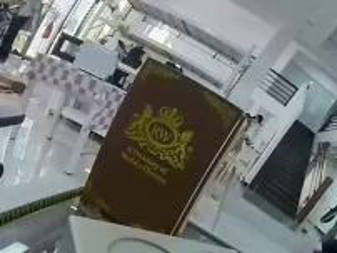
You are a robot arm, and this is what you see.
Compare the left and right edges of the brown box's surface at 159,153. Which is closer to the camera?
the right edge

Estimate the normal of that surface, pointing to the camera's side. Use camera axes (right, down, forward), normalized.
(-0.36, -0.15, -0.92)

